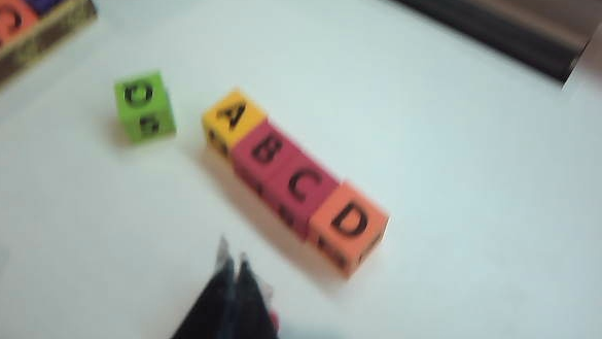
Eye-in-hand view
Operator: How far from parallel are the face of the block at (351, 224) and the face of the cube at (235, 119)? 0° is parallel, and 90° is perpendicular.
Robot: 0 degrees
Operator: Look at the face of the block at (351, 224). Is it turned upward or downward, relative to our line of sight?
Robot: up
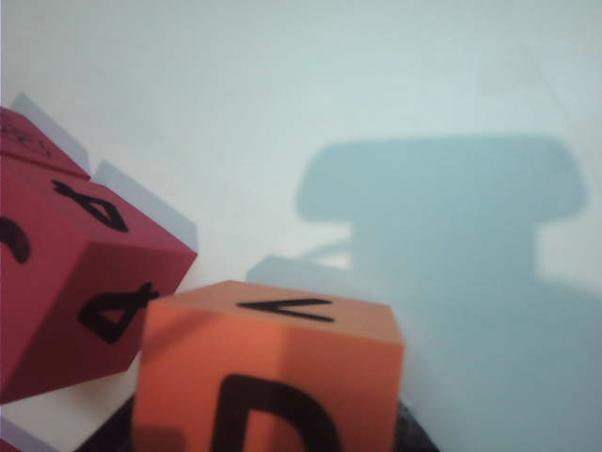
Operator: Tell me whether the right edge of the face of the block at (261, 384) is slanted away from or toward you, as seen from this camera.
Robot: toward
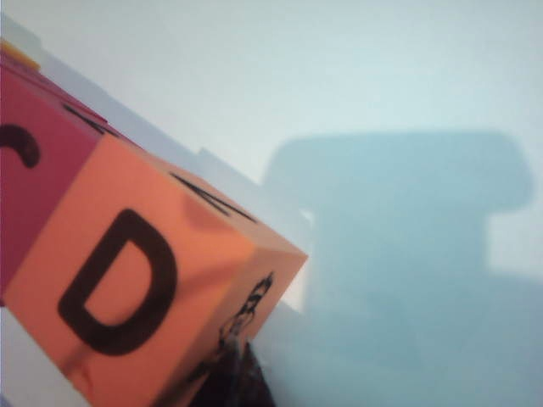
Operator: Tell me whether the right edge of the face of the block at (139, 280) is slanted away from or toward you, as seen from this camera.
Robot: toward
